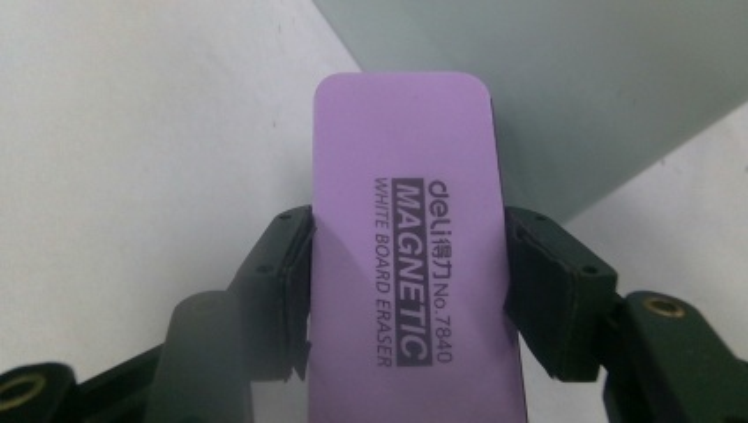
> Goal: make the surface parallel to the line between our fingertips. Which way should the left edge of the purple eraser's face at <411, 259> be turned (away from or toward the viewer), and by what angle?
Turn it 2° toward the viewer.
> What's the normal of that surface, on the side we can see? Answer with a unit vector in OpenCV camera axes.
(-0.02, -0.24, -0.97)
